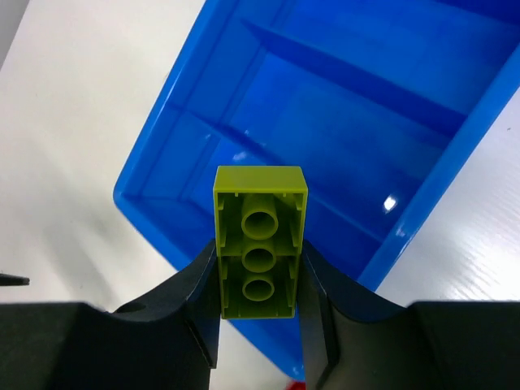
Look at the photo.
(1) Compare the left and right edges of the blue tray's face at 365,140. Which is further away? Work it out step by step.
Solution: Normal (right, down, forward): [-0.46, -0.07, -0.88]
Result: Left.
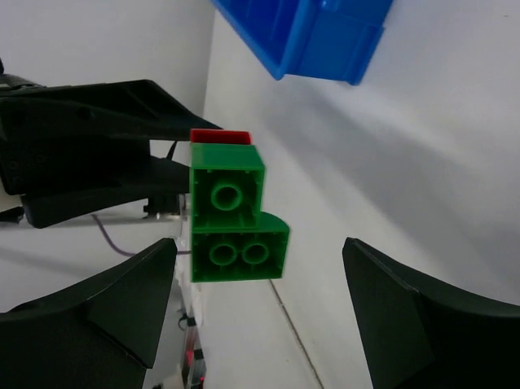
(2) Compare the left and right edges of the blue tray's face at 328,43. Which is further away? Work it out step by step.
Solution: Normal (right, down, forward): [0.41, 0.69, -0.60]
Result: Right.
